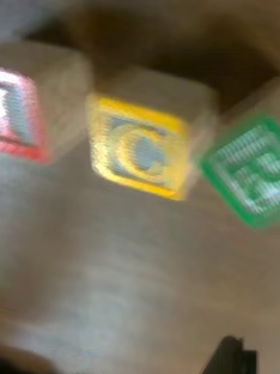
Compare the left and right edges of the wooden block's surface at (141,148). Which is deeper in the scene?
left

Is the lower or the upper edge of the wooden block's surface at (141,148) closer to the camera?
upper

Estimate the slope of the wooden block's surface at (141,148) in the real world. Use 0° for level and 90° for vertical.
2 degrees

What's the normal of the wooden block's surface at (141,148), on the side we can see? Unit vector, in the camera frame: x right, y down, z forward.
(-0.46, 0.50, -0.73)

